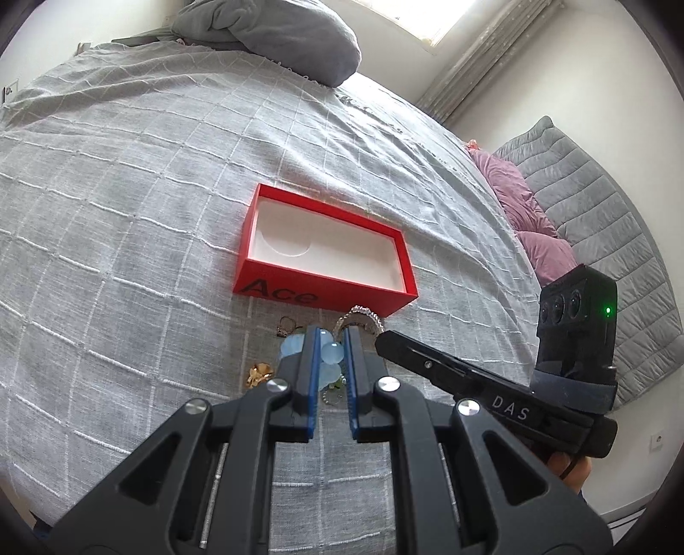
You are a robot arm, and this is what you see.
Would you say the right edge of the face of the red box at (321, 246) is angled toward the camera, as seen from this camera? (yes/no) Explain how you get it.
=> Normal (right, down, forward): (0.52, -0.39, -0.76)
Result: no
